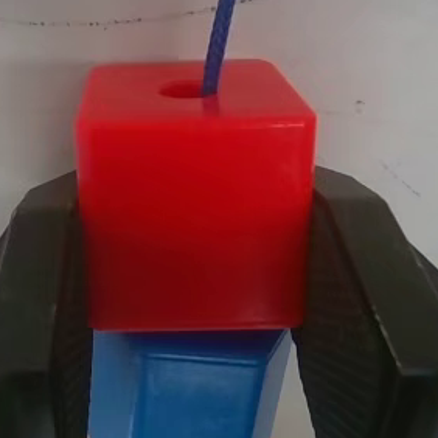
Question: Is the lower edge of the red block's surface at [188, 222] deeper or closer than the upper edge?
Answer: deeper

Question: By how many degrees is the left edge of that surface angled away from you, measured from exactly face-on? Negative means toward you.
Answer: -4

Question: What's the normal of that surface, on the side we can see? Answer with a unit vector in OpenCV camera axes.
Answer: (0.11, 0.43, -0.90)

